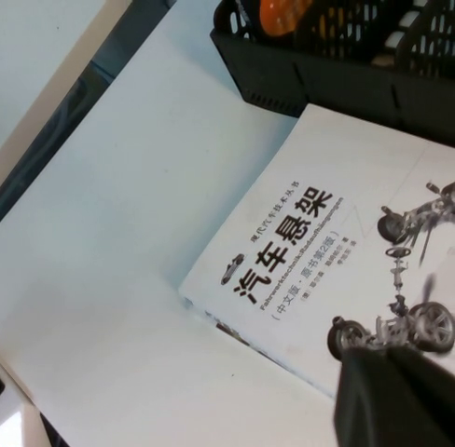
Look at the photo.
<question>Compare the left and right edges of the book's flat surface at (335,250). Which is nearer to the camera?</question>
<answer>Right</answer>
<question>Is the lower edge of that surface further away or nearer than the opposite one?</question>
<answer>Nearer</answer>
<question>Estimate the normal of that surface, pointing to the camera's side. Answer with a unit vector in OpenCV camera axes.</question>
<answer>(-0.38, -0.47, -0.80)</answer>
